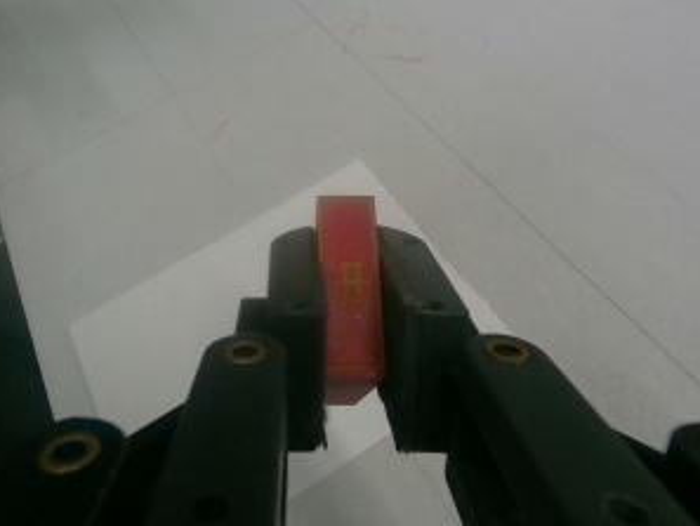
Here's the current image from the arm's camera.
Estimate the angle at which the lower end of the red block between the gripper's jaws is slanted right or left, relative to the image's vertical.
2° right.
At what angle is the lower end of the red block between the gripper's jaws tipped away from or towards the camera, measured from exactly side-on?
24° towards.
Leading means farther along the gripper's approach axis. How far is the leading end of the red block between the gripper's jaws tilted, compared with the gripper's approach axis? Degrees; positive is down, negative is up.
-42
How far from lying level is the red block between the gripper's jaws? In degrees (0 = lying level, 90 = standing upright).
1°.
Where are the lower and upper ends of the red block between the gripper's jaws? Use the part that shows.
column 356, row 404 and column 347, row 196
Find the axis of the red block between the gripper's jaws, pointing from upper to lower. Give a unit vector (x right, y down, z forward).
(0.04, 0.89, -0.46)
